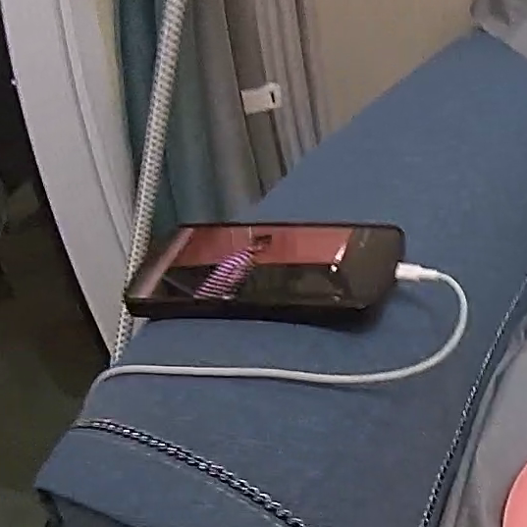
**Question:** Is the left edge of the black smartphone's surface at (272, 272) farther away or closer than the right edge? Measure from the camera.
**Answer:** farther away

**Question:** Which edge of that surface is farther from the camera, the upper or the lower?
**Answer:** upper

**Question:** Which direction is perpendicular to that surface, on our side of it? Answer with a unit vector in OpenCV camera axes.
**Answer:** [-0.21, -0.80, -0.56]

